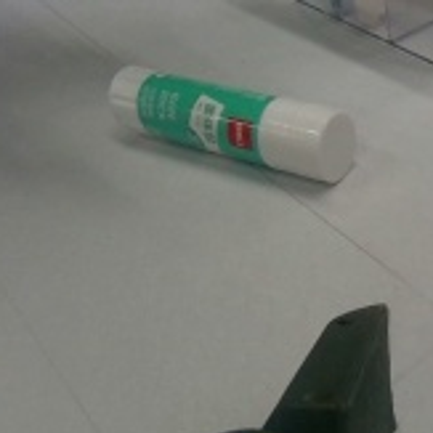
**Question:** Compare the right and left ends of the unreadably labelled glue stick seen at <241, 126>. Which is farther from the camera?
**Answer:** left

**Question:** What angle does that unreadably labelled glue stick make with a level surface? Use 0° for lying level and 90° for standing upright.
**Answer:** 1°

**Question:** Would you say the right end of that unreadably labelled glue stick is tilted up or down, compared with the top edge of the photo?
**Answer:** down

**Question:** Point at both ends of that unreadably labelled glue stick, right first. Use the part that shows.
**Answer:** <354, 151> and <109, 96>

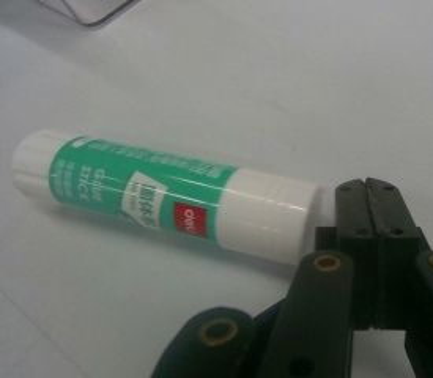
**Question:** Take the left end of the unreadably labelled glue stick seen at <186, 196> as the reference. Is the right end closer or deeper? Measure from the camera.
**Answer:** closer

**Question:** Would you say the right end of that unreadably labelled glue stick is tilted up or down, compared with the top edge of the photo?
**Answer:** down

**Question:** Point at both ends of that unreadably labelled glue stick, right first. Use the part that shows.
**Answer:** <314, 230> and <15, 151>

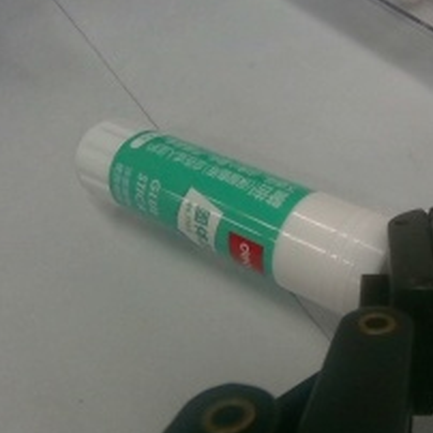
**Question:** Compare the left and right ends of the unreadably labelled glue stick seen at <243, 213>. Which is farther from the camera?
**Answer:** left

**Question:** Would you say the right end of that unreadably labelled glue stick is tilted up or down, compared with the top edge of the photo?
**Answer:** down

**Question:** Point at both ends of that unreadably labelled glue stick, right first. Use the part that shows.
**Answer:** <379, 273> and <81, 142>

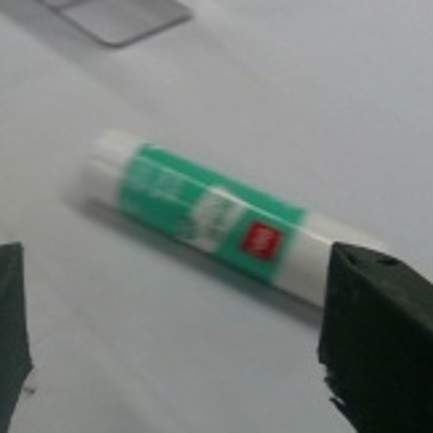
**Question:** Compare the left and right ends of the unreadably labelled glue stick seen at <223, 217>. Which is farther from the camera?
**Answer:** left

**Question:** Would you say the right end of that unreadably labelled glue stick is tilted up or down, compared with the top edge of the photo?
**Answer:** down

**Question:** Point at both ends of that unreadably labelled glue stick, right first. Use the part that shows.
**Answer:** <364, 285> and <90, 154>

